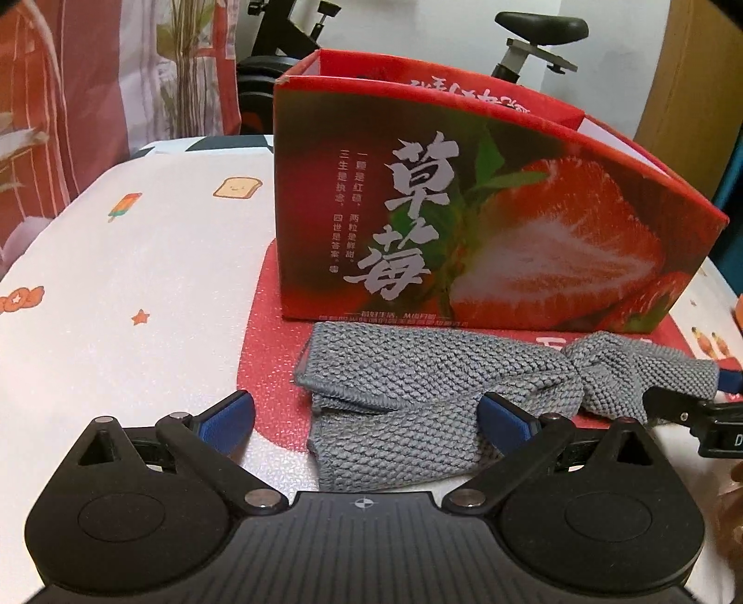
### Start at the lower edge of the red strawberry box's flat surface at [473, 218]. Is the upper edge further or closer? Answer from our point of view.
Closer.

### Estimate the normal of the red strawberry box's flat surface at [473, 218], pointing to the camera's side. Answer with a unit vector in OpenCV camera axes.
(0.06, 0.70, -0.71)

